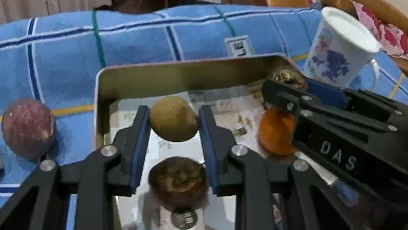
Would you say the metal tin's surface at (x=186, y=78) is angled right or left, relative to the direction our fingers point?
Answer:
Right
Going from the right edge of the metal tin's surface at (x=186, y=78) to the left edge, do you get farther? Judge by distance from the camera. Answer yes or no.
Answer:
No
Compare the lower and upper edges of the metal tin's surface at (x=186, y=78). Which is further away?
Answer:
Lower
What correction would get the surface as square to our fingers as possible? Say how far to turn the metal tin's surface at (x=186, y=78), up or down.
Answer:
Turn it 26 degrees up
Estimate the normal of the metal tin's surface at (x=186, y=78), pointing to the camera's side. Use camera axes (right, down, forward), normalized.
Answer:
(0.33, 0.81, -0.49)
